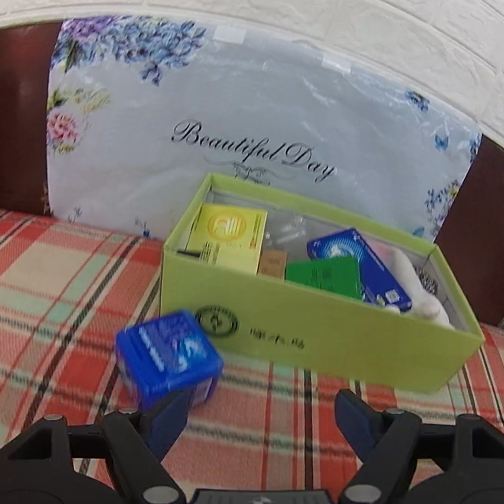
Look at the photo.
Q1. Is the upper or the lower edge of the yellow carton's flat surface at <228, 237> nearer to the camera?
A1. the lower edge

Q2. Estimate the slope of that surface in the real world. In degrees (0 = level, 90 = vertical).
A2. 29 deg

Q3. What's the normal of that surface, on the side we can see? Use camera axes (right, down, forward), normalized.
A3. [0.03, -0.50, -0.87]

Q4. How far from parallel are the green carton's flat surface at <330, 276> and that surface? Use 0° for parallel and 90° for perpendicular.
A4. 29 deg

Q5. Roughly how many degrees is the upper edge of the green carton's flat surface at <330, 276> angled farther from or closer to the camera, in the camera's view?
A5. farther from the camera by 40 deg

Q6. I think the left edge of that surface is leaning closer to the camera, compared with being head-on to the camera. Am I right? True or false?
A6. false

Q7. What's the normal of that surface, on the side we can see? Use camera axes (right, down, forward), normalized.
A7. [-0.38, -0.67, -0.64]

